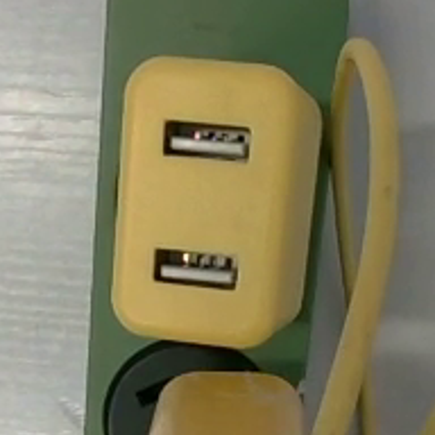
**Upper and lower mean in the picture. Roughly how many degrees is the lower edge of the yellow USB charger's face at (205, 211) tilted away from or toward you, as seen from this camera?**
0 deg

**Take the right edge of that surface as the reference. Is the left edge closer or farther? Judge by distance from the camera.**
farther

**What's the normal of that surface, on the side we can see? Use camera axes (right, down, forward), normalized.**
x=-0.17, y=0.00, z=-0.98

